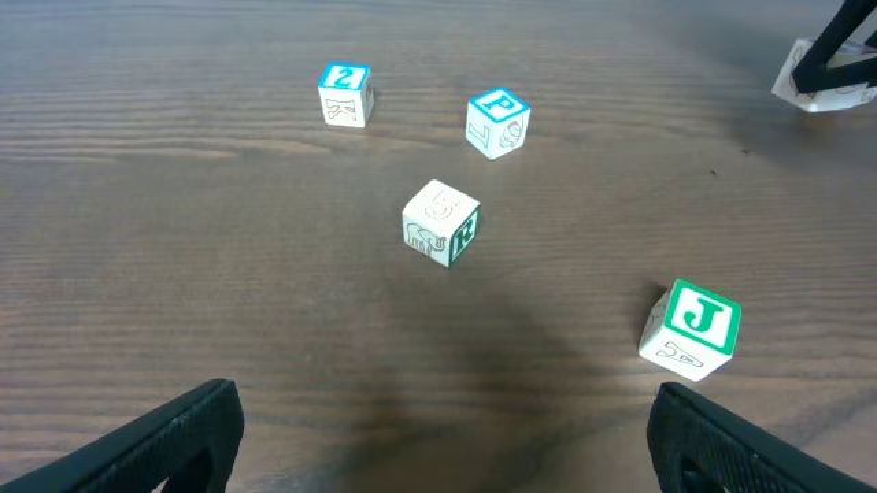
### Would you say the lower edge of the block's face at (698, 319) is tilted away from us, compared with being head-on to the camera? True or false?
false

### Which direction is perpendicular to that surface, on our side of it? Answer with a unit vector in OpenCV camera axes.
[0.00, -0.57, -0.82]

